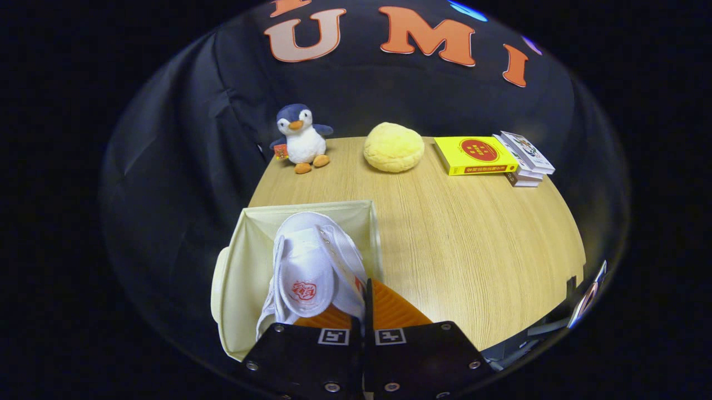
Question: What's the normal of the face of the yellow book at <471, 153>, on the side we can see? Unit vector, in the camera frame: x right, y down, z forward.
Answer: (-0.23, -0.59, -0.77)

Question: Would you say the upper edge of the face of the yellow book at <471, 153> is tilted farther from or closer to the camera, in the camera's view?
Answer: Farther

